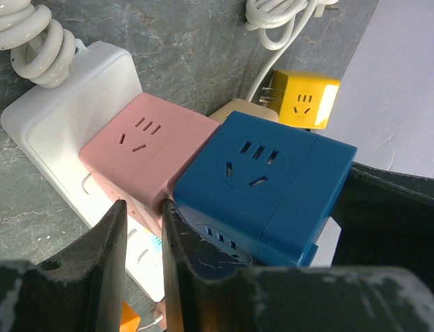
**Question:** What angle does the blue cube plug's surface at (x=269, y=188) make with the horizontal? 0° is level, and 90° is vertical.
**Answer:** 88°

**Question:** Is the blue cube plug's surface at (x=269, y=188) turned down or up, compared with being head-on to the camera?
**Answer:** up

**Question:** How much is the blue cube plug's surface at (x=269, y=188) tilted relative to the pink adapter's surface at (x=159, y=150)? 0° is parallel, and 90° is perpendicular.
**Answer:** 1°

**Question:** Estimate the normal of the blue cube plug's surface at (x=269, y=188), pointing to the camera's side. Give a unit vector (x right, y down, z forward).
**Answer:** (-0.08, -0.56, -0.83)

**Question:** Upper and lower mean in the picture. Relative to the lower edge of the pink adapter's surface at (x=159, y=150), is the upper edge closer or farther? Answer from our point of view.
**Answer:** farther

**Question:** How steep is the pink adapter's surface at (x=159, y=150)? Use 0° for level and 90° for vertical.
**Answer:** 89°

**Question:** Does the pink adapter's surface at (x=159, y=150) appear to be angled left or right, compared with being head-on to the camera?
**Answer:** left

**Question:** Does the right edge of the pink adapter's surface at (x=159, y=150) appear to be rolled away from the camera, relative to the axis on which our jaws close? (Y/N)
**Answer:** N

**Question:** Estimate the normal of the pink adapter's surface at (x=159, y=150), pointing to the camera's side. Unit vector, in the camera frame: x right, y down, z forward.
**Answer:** (-0.10, -0.55, -0.83)

